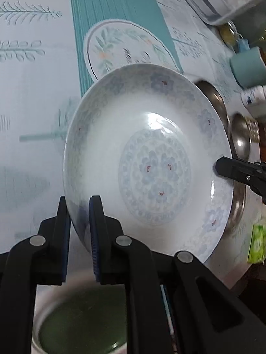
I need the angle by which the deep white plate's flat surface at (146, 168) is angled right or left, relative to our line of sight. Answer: Right by 37 degrees
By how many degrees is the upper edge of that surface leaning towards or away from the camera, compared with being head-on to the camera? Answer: Away by 3 degrees
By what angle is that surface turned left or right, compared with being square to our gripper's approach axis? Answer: Right by 18 degrees
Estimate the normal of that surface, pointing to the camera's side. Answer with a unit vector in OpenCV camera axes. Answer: x=0.55, y=-0.01, z=-0.84
